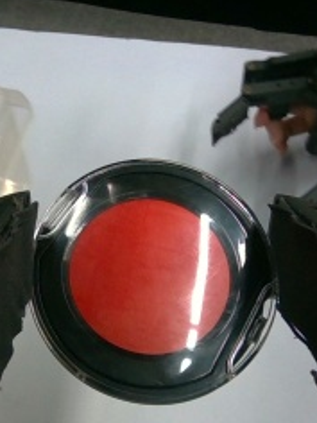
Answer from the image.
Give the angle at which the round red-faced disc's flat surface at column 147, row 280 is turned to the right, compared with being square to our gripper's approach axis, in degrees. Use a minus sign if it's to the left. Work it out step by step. Normal (right, down, forward): [0.14, -0.44, -0.89]
Fingers: [-0.11, -0.31, 0.95]
Result: 3
